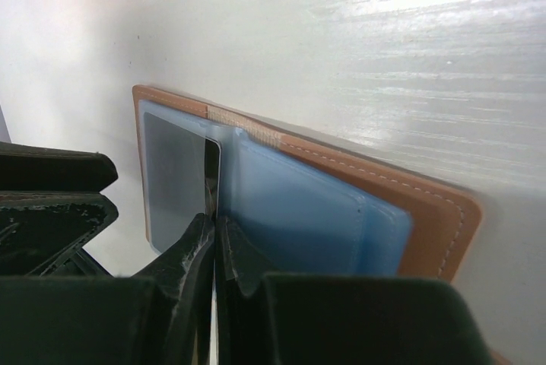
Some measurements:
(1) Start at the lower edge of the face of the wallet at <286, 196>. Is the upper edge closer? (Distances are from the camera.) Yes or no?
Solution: yes
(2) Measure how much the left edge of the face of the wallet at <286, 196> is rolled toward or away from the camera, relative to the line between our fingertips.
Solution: away by 46°
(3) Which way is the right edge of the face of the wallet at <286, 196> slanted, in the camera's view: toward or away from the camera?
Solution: toward
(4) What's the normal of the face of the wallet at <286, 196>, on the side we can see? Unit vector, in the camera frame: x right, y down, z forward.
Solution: x=-0.61, y=0.22, z=-0.76
